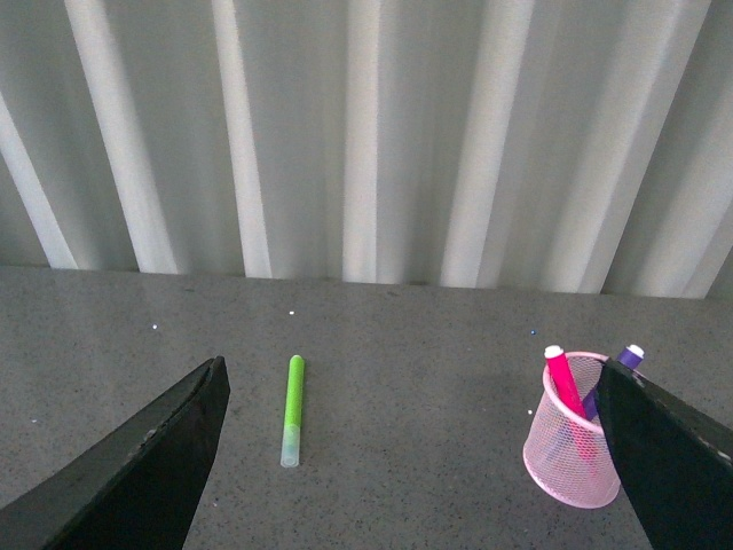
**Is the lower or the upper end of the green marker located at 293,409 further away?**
Upper.

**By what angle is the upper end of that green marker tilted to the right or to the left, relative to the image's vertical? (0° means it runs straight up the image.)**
Right by 4 degrees.

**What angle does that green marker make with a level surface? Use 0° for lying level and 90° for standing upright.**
3 degrees.

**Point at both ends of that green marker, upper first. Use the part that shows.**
297,355 and 289,467

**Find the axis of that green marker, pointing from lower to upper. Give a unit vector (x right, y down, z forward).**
x=-0.08, y=-0.55, z=0.83

